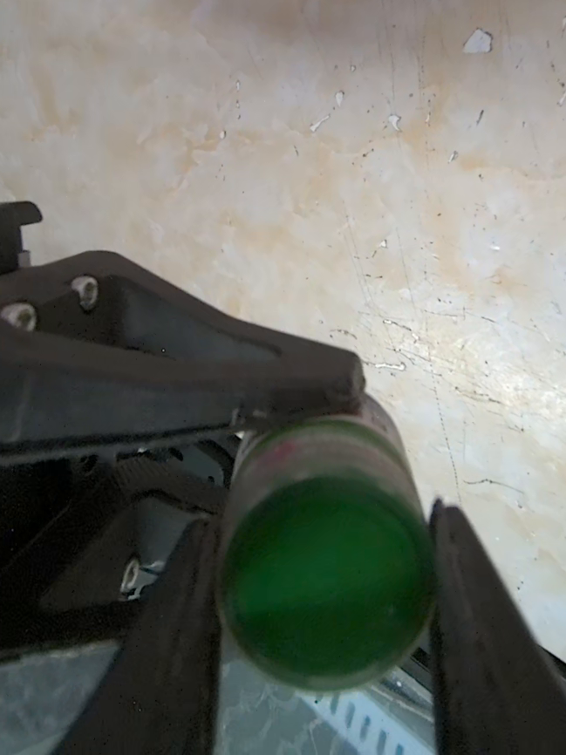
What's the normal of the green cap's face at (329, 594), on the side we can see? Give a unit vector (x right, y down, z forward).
[-0.03, 0.34, -0.94]
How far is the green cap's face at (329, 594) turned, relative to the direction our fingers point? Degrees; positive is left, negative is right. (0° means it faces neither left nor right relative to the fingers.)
-2
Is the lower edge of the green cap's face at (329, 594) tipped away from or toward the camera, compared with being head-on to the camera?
away
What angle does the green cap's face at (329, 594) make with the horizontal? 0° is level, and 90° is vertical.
35°
